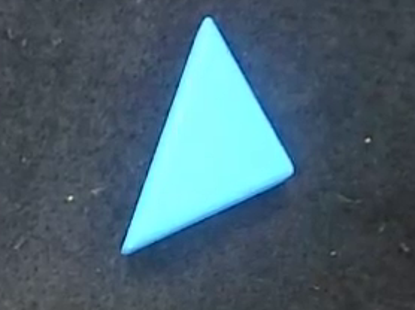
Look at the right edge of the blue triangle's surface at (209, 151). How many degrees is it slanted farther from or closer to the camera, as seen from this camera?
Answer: 12° farther
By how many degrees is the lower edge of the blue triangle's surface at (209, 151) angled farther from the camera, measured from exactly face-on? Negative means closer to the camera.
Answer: -14
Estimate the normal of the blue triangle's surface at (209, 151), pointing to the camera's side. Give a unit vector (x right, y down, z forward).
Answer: (0.20, -0.23, -0.95)
